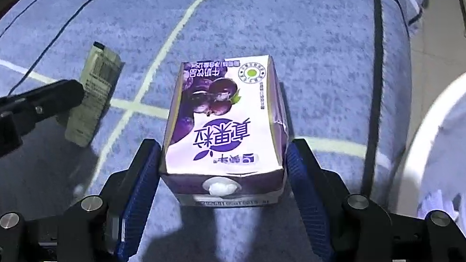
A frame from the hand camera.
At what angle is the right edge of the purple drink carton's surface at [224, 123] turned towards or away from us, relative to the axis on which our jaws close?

7° towards

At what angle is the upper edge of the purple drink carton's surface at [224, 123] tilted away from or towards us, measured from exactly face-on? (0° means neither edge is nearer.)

35° away

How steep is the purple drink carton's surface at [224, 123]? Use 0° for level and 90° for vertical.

8°

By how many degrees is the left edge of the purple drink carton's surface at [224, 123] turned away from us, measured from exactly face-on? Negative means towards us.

8

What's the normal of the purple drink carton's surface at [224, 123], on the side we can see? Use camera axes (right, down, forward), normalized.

(-0.09, -0.55, -0.83)

